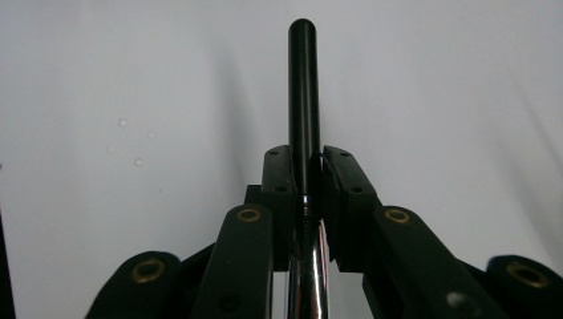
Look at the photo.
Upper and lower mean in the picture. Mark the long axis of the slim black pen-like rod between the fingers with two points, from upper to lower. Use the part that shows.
301,19 and 308,194
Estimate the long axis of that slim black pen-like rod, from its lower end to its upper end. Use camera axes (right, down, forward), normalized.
[-0.03, -0.99, 0.16]
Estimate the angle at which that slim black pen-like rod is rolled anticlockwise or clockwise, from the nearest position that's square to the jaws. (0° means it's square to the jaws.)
2 degrees anticlockwise
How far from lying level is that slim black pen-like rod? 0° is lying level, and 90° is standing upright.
7 degrees
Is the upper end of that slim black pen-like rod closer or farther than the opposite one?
farther
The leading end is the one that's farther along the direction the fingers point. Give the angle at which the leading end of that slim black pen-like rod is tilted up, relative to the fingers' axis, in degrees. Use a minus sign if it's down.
63
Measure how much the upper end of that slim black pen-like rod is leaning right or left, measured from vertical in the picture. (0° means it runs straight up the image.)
2 degrees left
